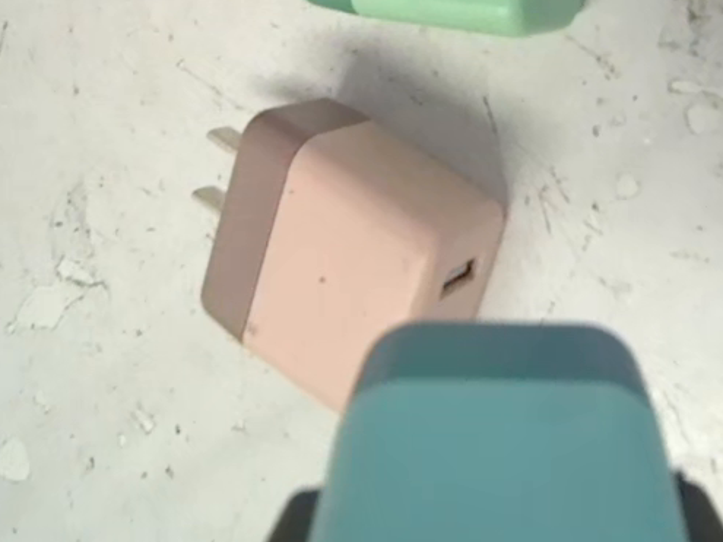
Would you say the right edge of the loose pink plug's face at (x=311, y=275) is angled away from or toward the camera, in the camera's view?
toward
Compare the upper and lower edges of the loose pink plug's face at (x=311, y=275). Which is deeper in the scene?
lower
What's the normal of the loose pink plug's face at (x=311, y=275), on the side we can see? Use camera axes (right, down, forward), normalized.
x=-0.59, y=0.25, z=-0.77
